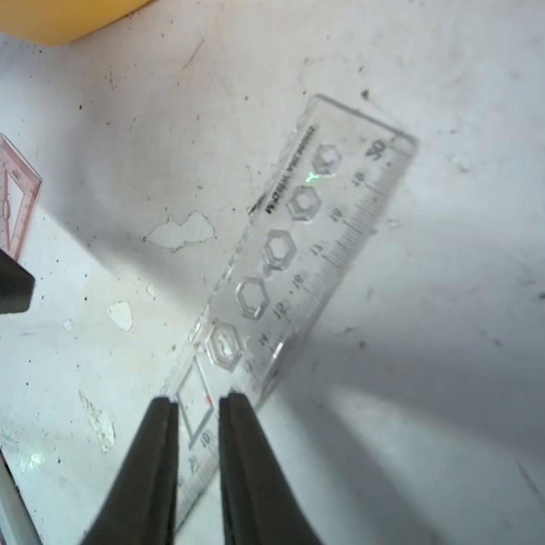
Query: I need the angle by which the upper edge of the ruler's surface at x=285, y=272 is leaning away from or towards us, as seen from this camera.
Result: Towards by 3 deg
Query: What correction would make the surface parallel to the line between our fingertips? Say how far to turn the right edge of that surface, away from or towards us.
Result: Turn it away from us by 43 deg
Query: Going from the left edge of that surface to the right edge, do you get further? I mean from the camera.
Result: No
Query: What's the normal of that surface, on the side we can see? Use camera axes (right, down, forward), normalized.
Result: x=-0.53, y=0.04, z=-0.85
